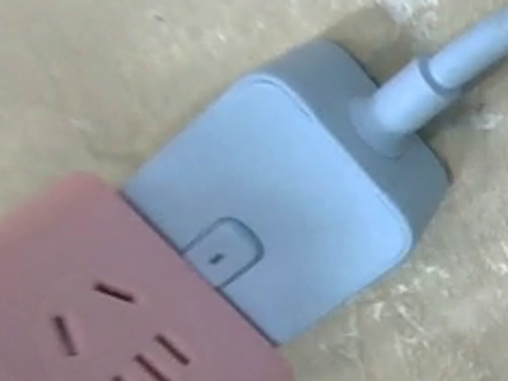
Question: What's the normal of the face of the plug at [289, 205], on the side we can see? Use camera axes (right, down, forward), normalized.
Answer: [-0.46, 0.40, -0.79]

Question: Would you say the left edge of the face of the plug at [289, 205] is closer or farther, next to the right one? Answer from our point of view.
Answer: farther

